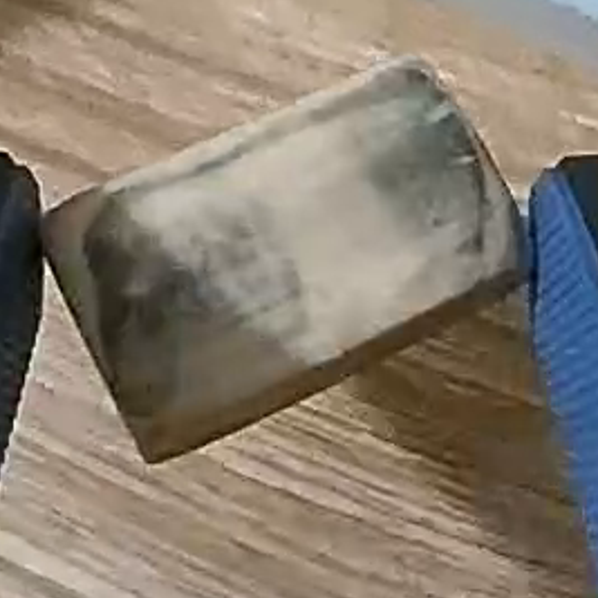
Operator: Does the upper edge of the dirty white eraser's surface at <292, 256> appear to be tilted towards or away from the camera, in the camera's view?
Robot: Away.
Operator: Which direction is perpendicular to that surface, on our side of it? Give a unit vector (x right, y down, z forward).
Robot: [-0.02, -0.27, -0.96]
